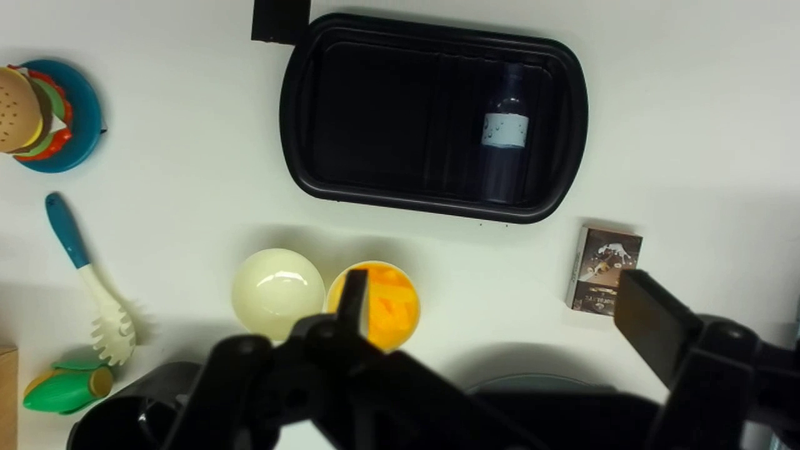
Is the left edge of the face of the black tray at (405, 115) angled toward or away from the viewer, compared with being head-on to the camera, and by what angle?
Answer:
Away from the viewer by 3 degrees
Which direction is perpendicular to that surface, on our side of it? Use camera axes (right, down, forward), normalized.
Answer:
(-0.06, 0.12, -0.99)
